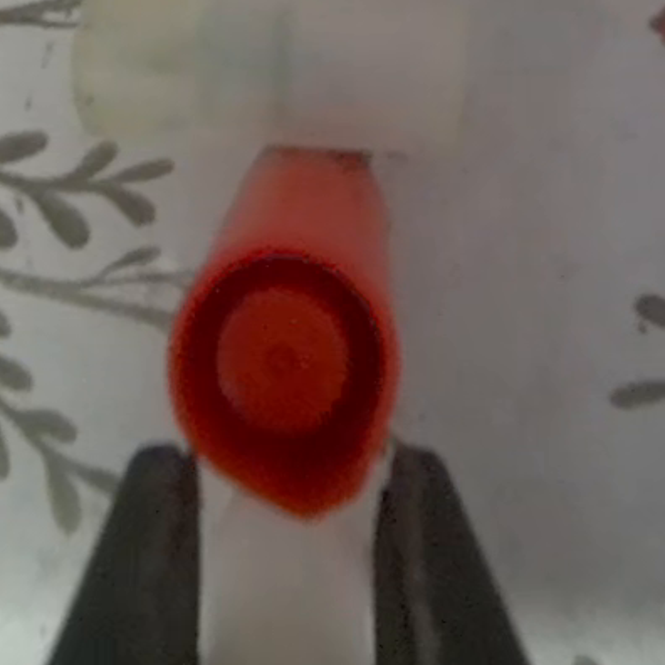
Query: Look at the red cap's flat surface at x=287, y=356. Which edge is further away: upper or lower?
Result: The lower edge
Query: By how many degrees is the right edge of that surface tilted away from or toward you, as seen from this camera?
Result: Toward me by 6 degrees
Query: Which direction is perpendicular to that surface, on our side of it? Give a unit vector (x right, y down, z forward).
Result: x=-0.06, y=0.36, z=-0.93
